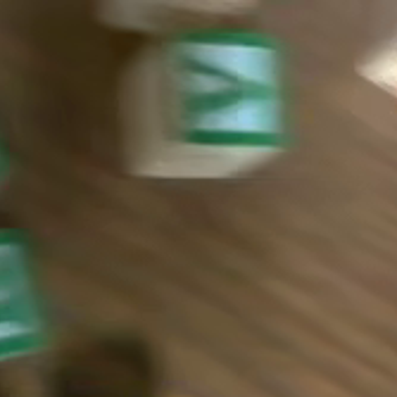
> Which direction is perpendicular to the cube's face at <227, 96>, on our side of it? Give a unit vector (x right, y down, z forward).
[0.39, -0.22, -0.89]
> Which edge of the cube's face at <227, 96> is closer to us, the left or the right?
Left
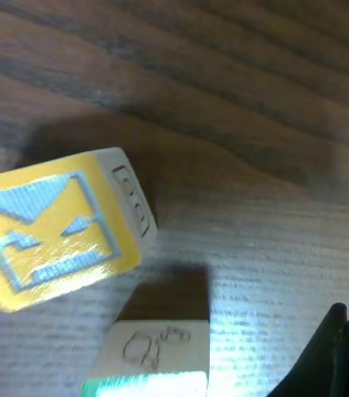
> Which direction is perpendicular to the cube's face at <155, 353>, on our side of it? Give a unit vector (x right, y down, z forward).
[0.11, -0.98, -0.19]
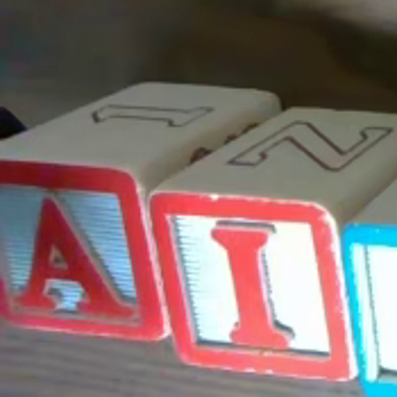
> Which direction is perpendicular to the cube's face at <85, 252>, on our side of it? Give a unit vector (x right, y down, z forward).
[-0.64, 0.43, -0.64]
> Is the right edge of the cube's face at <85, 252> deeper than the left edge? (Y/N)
N
